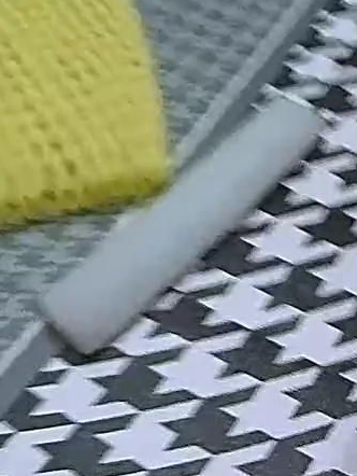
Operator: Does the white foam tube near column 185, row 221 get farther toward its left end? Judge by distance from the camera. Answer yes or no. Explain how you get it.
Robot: Ends: left column 58, row 333; right column 308, row 103
Axis, right to left (right, down, forward): (-0.69, 0.64, -0.34)
Result: no
